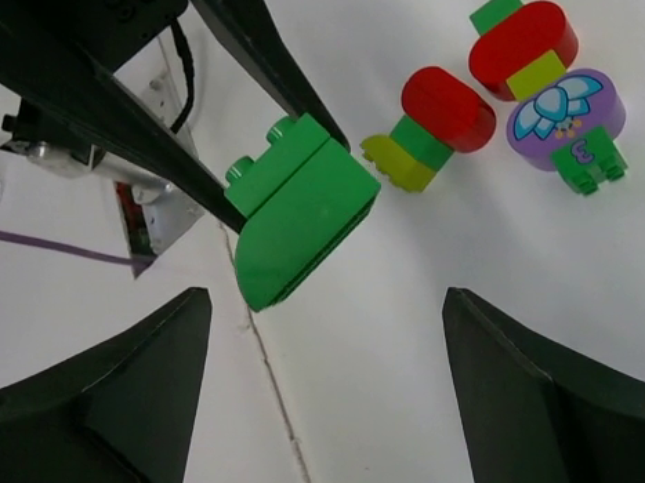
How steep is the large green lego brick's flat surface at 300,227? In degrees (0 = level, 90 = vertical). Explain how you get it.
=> Normal (right, down, forward): [-0.05, -0.09, -1.00]
Up: [-0.61, -0.18, -0.77]
Result: 35°
